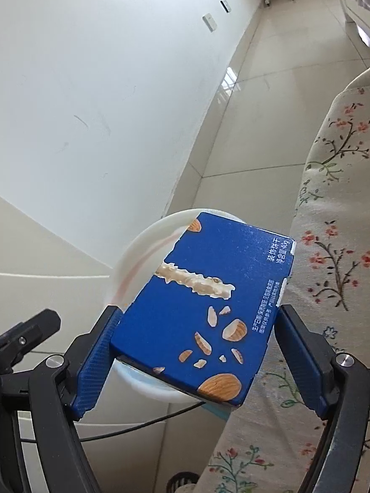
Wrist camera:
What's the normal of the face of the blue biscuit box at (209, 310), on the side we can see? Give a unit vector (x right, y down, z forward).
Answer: x=-0.05, y=-0.68, z=-0.73
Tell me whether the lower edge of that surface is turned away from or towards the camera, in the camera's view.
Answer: towards the camera
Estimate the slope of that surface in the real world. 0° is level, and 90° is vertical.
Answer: 31 degrees
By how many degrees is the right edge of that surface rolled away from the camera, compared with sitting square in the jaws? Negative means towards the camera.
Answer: -1
